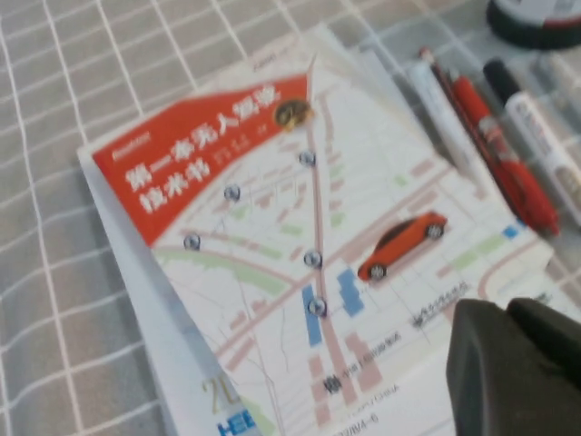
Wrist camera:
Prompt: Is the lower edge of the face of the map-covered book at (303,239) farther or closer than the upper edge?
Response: closer

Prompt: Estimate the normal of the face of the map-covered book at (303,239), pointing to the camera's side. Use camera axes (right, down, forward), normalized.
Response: (-0.20, -0.49, -0.85)

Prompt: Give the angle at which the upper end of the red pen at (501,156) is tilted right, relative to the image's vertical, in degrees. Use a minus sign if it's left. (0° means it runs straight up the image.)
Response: -29

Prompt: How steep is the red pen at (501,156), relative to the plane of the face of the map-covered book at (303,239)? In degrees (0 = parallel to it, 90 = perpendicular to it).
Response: 1 degree

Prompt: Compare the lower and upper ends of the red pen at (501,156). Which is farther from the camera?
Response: the upper end

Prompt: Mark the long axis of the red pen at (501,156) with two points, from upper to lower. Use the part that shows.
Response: (456,75) and (547,238)

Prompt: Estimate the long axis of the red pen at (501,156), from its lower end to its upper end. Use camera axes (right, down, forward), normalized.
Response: (-0.23, -0.83, 0.51)

